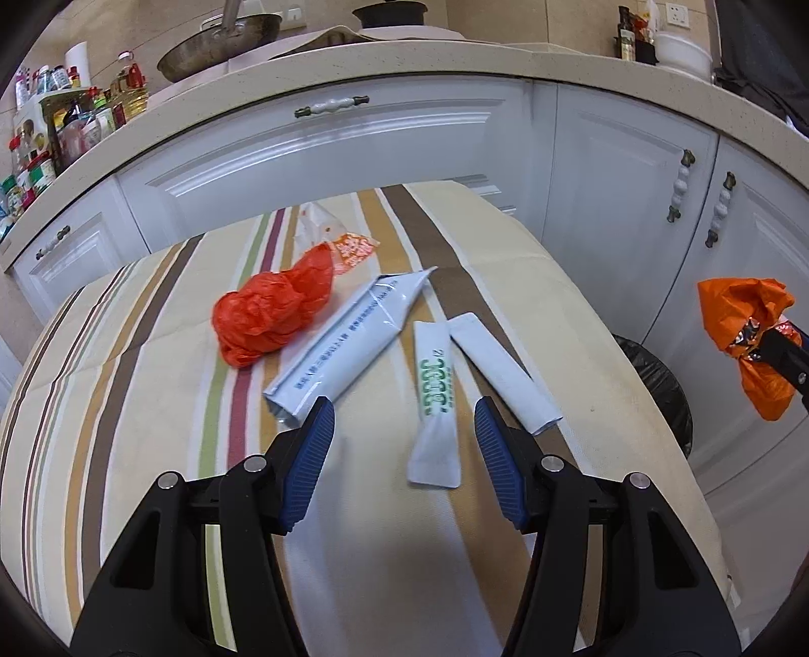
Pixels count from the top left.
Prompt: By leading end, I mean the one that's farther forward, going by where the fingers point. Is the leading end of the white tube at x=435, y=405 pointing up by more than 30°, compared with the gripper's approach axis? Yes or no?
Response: Yes

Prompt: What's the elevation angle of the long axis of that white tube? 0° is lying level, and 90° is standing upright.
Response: 16°

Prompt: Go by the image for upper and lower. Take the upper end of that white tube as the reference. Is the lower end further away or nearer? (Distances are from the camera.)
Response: Nearer

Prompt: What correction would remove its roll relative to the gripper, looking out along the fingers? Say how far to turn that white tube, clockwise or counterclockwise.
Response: Turn it counterclockwise by 2°

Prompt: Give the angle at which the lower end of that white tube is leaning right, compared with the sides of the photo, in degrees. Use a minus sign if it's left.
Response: 0

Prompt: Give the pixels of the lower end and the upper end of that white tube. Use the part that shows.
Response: x=435, y=488 and x=434, y=321

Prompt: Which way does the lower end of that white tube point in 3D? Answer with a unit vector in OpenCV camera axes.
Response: (-0.03, 0.88, -0.48)

